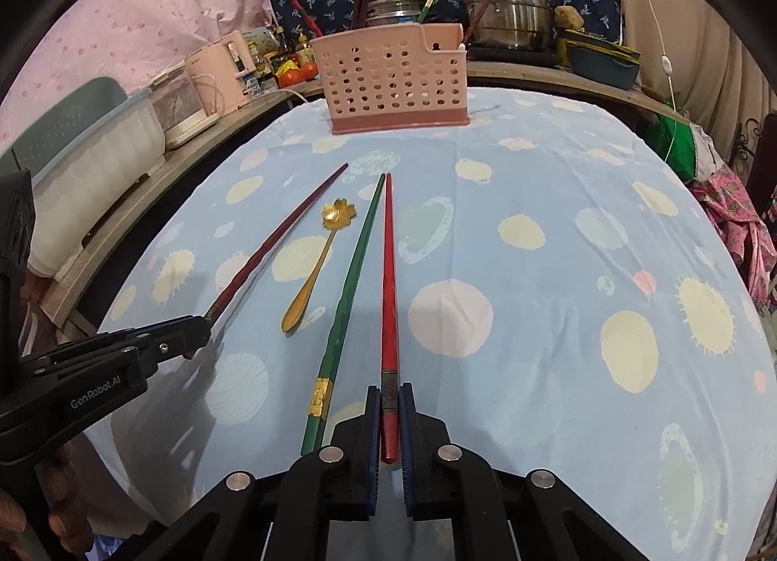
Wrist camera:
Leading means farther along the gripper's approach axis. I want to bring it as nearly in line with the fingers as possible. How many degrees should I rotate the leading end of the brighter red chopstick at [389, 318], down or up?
turn it down by 36 deg
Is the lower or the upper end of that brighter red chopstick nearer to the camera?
the lower end
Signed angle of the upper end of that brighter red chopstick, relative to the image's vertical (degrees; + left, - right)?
0
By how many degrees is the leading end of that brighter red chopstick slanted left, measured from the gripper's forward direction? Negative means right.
1
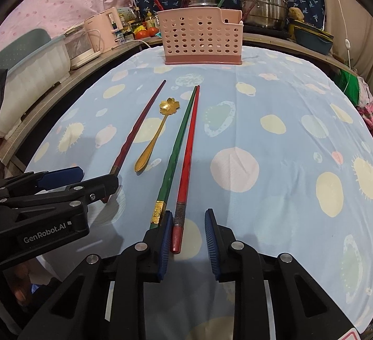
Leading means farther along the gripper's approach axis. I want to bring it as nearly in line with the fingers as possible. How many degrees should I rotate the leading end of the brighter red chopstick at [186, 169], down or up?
turn it down by 43 deg
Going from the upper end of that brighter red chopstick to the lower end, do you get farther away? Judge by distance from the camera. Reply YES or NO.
NO
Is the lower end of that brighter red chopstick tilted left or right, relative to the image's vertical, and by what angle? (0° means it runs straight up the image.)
left by 8 deg
